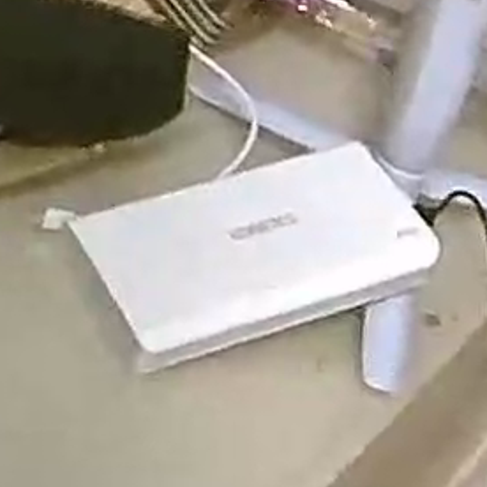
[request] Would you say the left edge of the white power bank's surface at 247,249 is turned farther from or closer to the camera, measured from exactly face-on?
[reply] closer
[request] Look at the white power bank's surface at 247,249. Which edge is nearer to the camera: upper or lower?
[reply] the lower edge
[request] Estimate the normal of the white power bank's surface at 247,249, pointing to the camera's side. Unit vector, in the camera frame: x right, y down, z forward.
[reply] (0.17, -0.68, -0.71)
